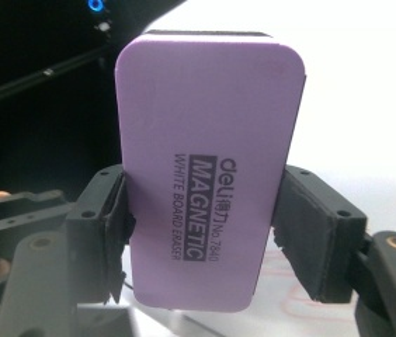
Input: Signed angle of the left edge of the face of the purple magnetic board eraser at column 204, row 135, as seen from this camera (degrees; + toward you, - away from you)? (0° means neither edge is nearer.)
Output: -1
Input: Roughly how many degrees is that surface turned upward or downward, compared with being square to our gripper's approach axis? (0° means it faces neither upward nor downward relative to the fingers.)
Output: 0 deg.
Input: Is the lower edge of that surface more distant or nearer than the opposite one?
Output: More distant.
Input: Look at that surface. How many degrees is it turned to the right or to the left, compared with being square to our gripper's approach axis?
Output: 7 deg left.
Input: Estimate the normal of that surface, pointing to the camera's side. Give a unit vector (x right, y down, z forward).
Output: x=-0.04, y=0.31, z=-0.95
